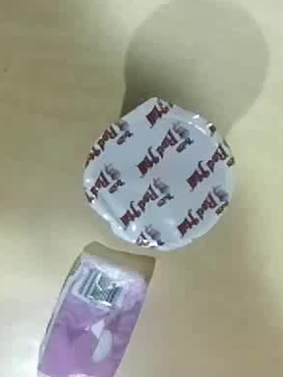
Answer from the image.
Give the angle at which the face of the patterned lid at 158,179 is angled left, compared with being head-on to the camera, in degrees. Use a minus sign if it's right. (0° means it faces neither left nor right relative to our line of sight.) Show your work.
Normal (right, down, forward): [-0.03, 0.25, -0.97]
Result: 1
